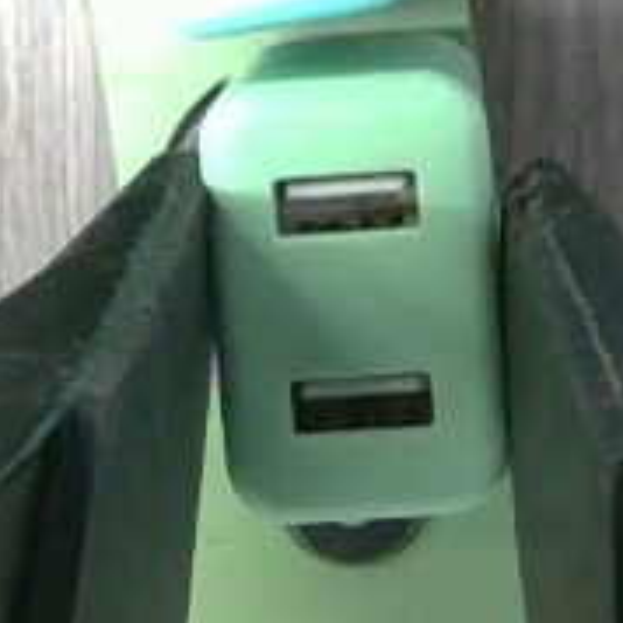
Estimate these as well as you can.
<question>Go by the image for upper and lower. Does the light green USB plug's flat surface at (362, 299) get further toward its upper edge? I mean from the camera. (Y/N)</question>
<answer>N</answer>
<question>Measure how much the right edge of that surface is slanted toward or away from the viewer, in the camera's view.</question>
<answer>4° toward the viewer.</answer>
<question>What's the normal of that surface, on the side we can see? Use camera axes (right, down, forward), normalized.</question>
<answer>(-0.10, 0.24, -0.97)</answer>
